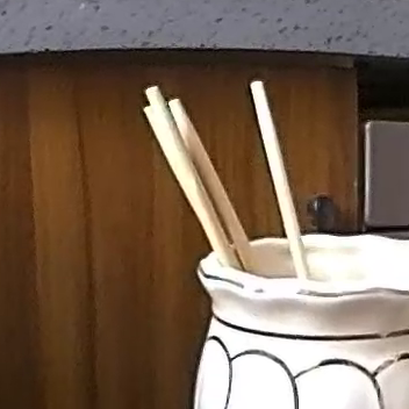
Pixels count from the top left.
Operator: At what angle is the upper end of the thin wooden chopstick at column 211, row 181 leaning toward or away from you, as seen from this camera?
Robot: Away by 1°
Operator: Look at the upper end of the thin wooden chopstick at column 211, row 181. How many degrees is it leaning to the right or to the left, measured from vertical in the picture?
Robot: Left by 26°
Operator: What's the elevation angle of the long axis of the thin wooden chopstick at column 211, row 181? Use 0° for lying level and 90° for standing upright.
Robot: 64°
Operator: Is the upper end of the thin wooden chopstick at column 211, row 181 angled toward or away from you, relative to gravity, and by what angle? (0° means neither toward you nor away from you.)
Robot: Away by 6°
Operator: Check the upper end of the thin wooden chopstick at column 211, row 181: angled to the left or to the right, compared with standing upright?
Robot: Left
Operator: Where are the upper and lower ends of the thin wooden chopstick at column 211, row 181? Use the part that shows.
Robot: column 171, row 98 and column 252, row 265
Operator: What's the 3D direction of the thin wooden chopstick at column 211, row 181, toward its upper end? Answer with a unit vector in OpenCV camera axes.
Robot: x=-0.43, y=-0.90, z=-0.01
